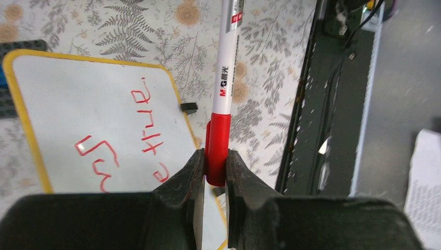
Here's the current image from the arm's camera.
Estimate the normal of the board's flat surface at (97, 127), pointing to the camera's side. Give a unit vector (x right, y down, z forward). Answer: (0.78, -0.33, -0.53)
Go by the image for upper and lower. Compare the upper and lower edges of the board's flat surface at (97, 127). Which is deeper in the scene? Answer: Upper
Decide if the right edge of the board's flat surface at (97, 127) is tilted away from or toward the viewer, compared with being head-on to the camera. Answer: Away
